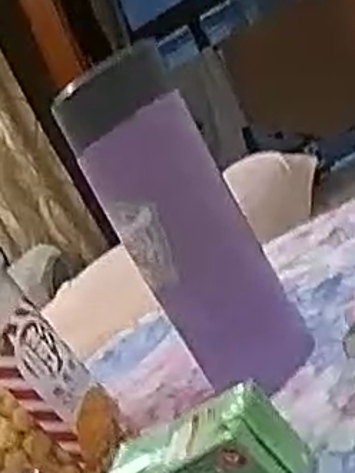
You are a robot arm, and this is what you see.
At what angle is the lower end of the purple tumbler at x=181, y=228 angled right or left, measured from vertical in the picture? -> 28° right.
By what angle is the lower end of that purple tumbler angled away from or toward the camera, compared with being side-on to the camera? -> 7° away.
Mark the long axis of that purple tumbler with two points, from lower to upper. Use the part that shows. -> x=275, y=390 and x=100, y=62
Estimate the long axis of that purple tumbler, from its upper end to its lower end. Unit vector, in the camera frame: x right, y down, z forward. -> [0.52, 0.84, 0.13]
